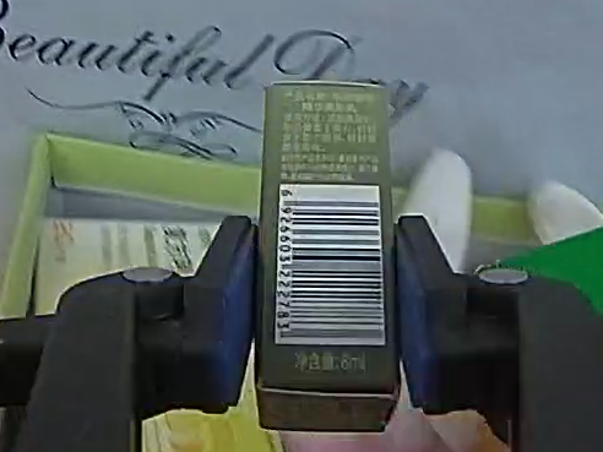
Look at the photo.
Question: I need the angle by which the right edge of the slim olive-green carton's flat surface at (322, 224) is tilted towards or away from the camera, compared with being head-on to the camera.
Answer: towards the camera by 3 degrees

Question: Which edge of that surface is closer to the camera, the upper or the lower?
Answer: the lower edge

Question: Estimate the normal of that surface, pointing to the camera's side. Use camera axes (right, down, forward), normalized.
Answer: [-0.06, -0.51, -0.86]

